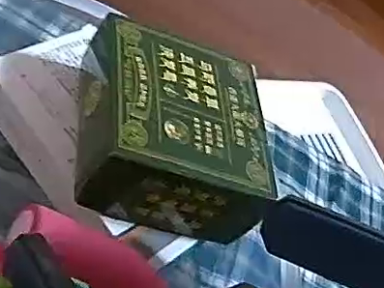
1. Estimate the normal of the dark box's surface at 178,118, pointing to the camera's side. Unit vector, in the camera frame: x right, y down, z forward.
[0.51, -0.56, -0.66]
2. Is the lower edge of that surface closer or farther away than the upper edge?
closer
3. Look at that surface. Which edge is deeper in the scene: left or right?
right
